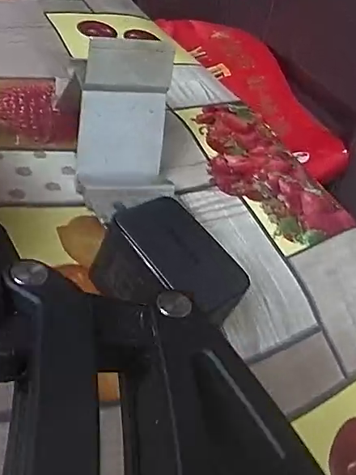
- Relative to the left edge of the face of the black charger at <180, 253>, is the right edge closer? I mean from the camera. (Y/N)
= N
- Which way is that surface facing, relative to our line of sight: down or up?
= up
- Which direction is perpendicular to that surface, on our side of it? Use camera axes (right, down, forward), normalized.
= [0.36, -0.71, -0.61]
